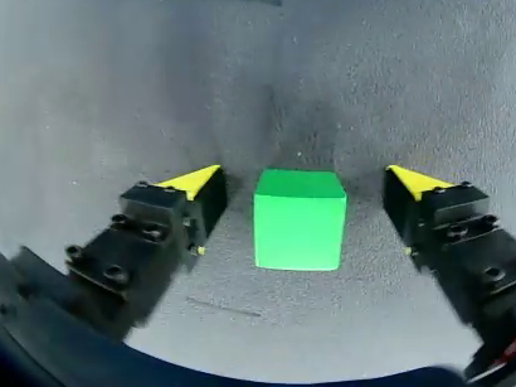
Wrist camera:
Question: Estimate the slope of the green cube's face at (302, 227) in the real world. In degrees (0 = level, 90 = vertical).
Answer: 4°

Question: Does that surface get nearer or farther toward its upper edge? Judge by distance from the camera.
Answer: Nearer

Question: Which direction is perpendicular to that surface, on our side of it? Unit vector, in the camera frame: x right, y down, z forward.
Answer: x=-0.10, y=0.33, z=-0.94

